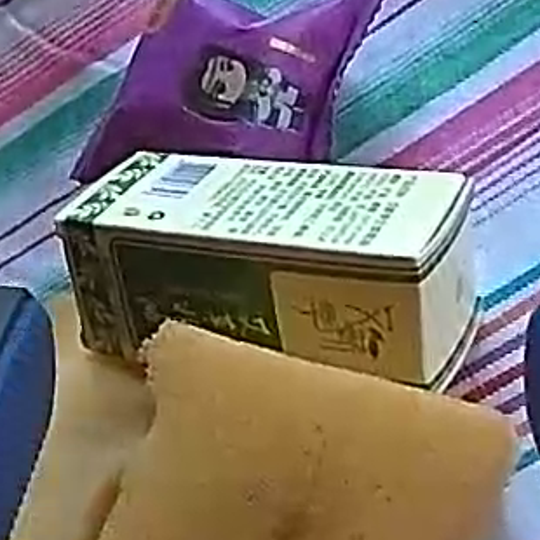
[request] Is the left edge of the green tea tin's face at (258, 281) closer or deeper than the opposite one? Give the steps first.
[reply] Normal (right, down, forward): [-0.41, 0.48, -0.77]
Result: deeper
